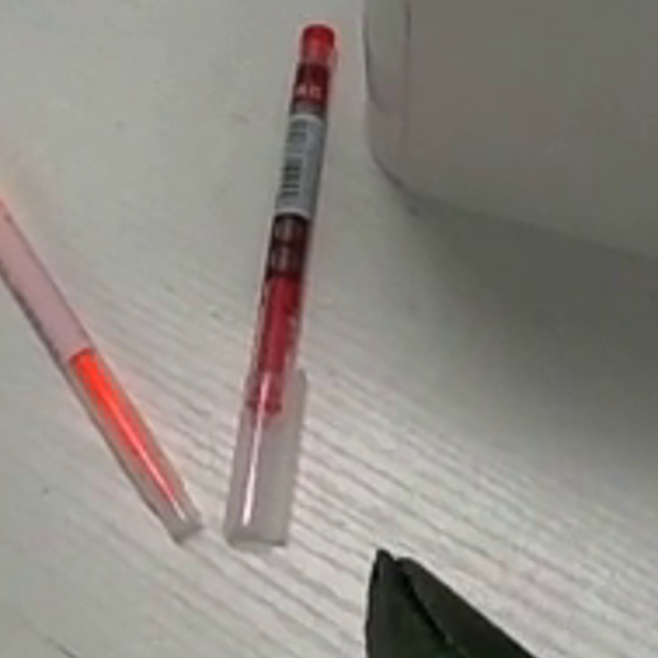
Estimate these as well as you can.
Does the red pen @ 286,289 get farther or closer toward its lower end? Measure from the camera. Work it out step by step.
Ends: lower 257,544; upper 317,25
Axis, upper to lower (right, down, forward): (-0.10, 0.93, -0.36)
Result: closer
